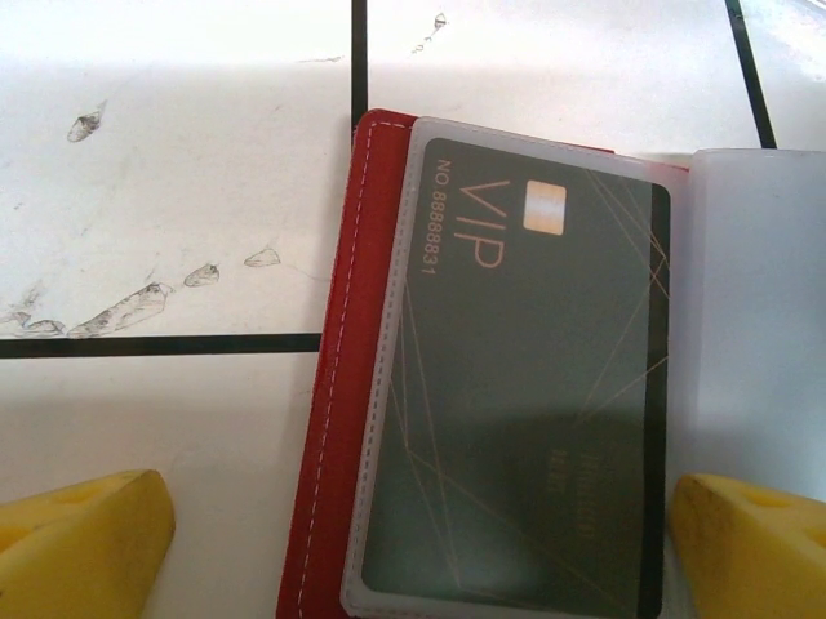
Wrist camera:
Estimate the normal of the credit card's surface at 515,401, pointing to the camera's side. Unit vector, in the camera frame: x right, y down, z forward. [0.09, -0.26, -0.96]
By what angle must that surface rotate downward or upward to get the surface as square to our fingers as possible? Turn it 41 degrees down.
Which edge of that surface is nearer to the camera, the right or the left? Left.
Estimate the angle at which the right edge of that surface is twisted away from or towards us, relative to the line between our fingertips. 5 degrees away.
